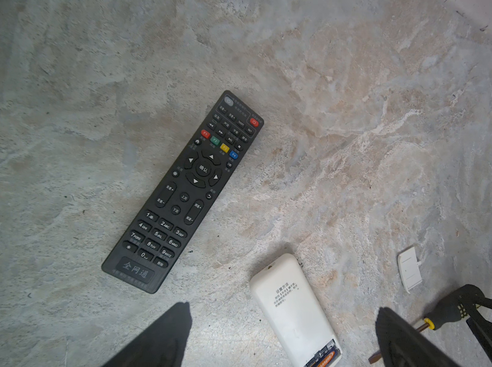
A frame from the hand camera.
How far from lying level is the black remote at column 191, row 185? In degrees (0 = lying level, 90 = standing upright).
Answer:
1 degree
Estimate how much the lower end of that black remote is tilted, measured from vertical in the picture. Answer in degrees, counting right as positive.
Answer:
-33
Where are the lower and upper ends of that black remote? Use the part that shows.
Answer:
column 127, row 284 and column 245, row 102
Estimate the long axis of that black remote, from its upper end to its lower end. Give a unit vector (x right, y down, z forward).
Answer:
[-0.53, 0.84, -0.14]
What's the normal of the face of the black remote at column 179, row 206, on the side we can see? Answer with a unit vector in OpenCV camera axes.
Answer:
[0.15, -0.06, -0.99]
